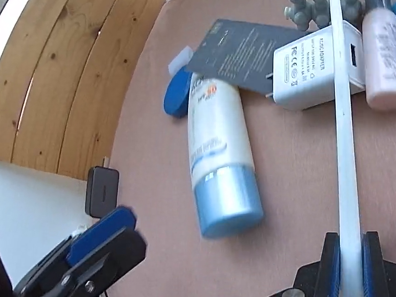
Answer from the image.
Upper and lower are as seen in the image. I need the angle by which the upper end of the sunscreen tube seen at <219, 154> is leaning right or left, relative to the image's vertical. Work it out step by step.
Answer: Ends: upper <212, 72>; lower <233, 234>
Result: 7 degrees left
